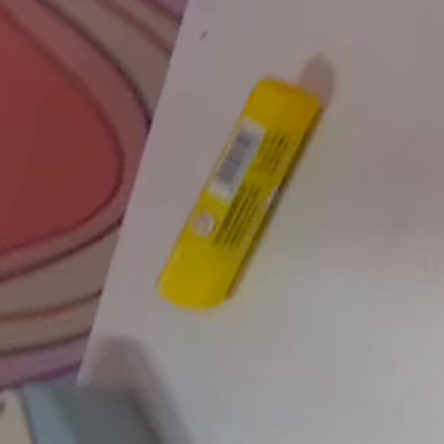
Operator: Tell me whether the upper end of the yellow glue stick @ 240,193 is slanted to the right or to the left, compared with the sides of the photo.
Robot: To the right.
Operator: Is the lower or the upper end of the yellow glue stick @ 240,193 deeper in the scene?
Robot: The lower end.
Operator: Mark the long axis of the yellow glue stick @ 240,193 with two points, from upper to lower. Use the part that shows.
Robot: 293,85 and 183,307
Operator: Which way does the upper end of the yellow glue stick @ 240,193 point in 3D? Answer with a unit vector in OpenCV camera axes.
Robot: [0.36, -0.88, -0.29]
